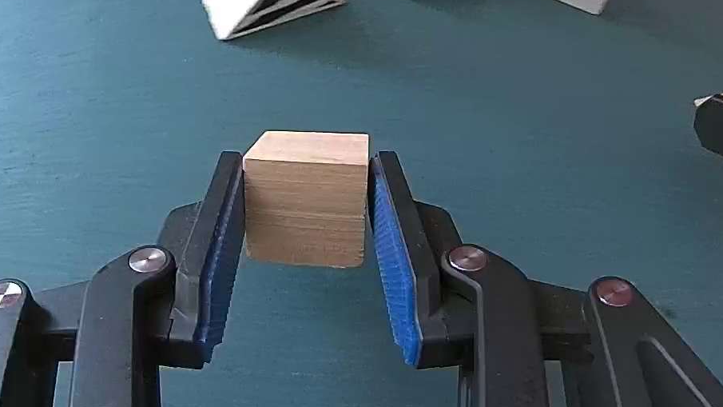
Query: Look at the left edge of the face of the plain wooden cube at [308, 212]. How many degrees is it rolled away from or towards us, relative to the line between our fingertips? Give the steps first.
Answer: Normal (right, down, forward): [-0.03, 0.52, -0.85]
Line between the fingertips: [0.99, -0.01, 0.11]
Result: 8 deg away from us
